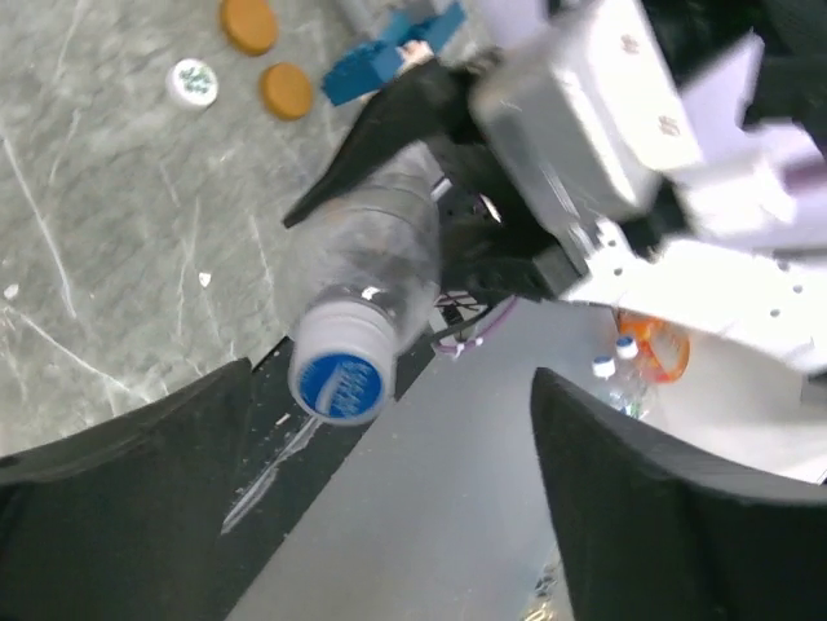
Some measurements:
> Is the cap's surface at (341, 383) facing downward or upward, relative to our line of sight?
down
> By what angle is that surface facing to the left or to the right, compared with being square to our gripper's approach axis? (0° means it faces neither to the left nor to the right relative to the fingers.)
6 degrees right
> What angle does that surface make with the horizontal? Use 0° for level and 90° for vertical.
45 degrees
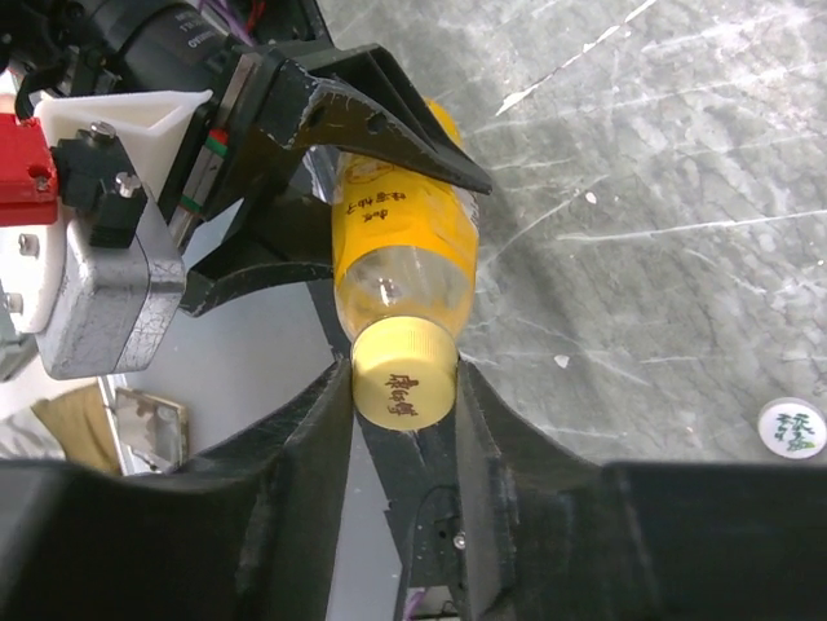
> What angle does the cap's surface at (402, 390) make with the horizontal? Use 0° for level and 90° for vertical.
37 degrees
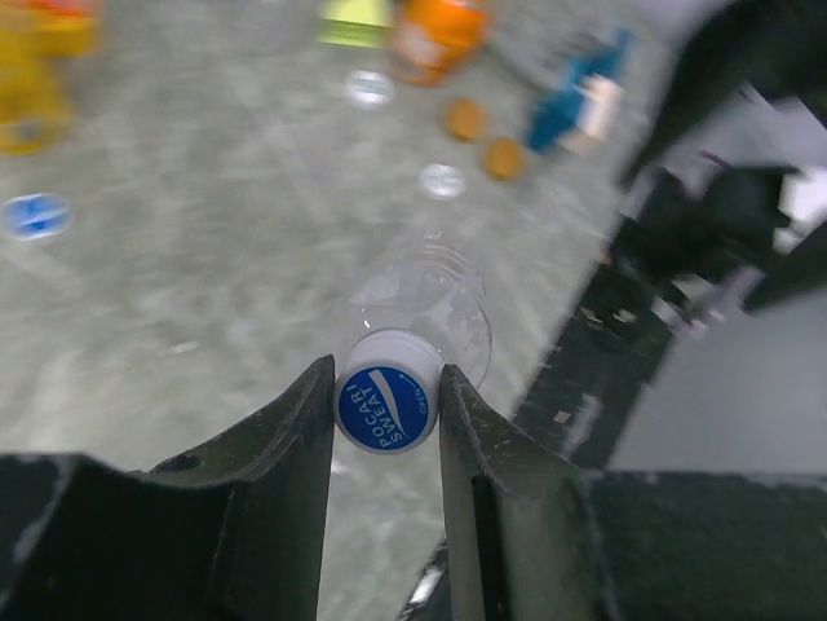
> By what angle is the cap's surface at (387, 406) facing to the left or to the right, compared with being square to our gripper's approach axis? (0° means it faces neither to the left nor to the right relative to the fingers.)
3 degrees left
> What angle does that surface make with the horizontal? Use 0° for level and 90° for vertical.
31 degrees
